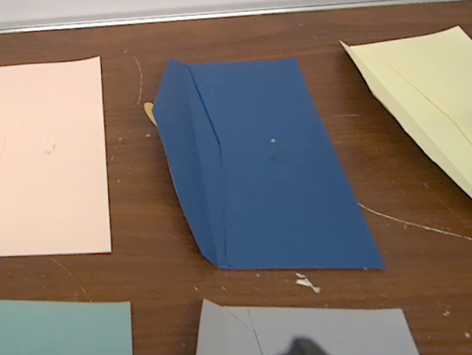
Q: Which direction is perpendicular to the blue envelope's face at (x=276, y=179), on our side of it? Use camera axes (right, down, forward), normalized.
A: [0.12, -0.66, -0.74]
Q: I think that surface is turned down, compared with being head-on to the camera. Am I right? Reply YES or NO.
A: NO
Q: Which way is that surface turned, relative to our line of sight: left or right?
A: right
